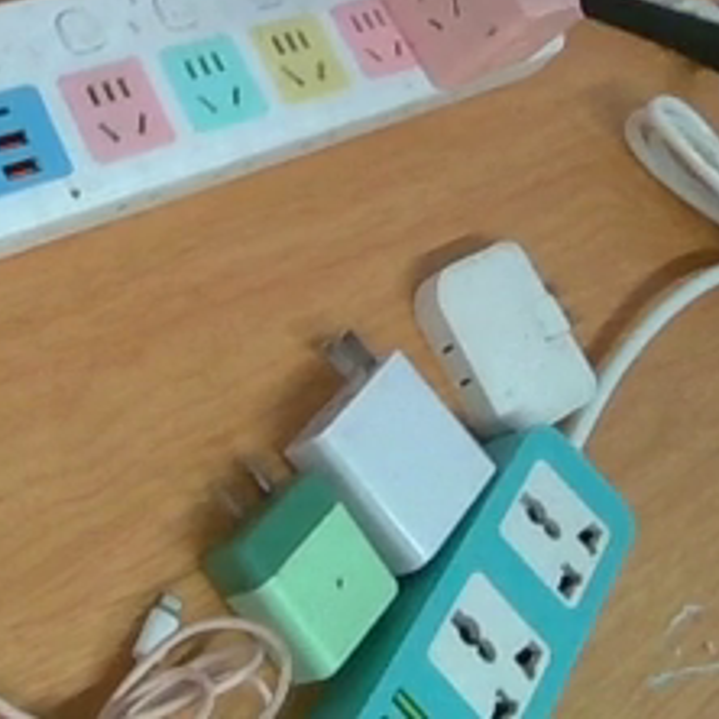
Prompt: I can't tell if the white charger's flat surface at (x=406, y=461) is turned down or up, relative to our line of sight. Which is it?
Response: Up.

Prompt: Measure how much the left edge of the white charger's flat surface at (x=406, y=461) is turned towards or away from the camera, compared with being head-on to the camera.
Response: 34° towards the camera.

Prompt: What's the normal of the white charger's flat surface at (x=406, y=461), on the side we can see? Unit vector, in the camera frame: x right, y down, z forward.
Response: x=0.52, y=-0.31, z=-0.80

